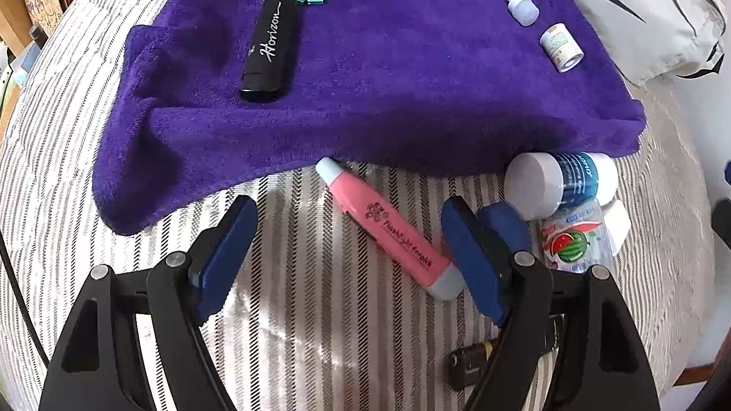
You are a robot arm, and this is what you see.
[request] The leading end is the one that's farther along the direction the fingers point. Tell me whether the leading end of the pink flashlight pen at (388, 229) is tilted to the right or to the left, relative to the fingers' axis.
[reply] to the left
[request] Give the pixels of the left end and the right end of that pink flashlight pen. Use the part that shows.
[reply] (320, 160) and (458, 294)
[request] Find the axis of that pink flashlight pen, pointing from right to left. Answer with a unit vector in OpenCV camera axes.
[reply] (-0.70, -0.71, 0.04)
